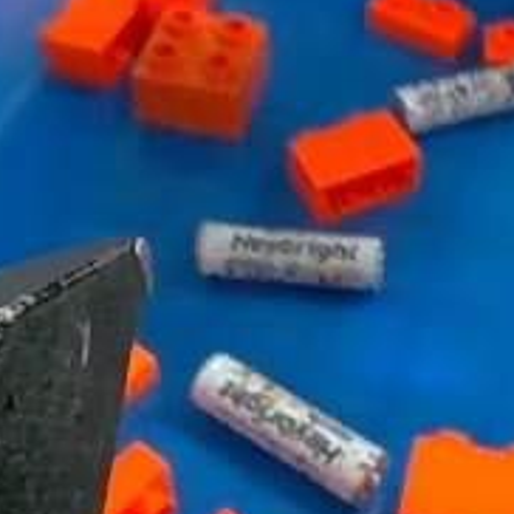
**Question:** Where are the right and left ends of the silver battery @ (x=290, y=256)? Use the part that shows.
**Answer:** (x=384, y=266) and (x=195, y=247)

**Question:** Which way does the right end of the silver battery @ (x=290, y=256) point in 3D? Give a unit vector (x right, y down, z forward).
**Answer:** (0.99, 0.10, -0.12)

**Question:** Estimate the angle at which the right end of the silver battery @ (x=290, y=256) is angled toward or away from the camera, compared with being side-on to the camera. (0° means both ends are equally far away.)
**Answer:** toward by 5°

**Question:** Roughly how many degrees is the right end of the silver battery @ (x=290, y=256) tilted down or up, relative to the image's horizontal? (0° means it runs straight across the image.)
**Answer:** down by 6°

